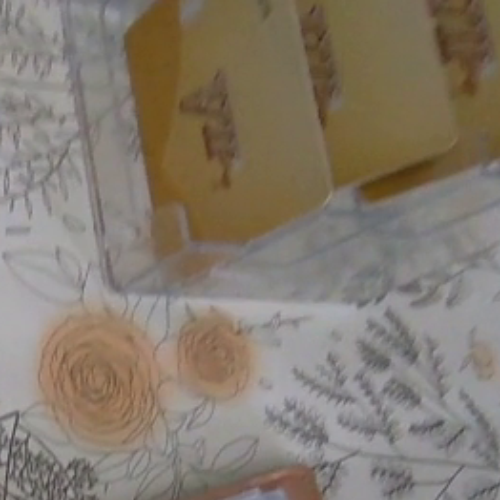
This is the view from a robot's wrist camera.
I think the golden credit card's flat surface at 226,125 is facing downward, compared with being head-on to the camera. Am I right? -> nope
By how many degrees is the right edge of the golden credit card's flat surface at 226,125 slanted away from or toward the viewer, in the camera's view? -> 42° toward the viewer
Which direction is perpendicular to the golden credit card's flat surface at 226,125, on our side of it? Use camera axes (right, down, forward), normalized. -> (-0.61, -0.16, -0.77)
